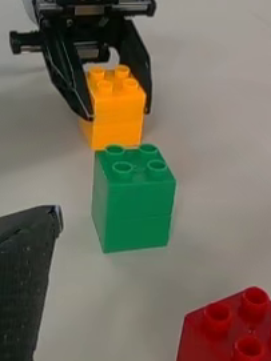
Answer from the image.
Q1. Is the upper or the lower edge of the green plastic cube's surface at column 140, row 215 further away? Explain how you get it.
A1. Normal (right, down, forward): [0.23, 0.51, -0.83]
Result: lower

